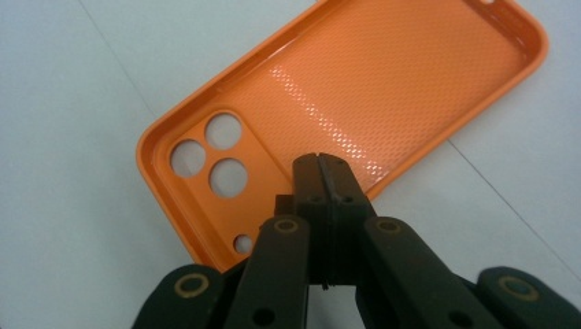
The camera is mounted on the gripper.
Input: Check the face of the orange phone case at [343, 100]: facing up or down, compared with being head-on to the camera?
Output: up
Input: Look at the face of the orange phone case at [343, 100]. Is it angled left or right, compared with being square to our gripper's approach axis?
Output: left
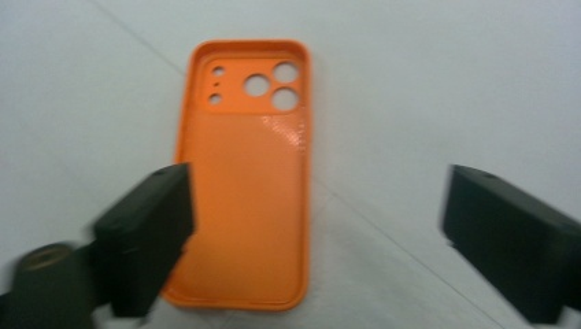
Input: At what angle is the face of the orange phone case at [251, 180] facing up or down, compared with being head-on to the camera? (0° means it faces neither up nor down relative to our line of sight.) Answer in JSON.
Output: {"direction": "up", "degrees": 15}
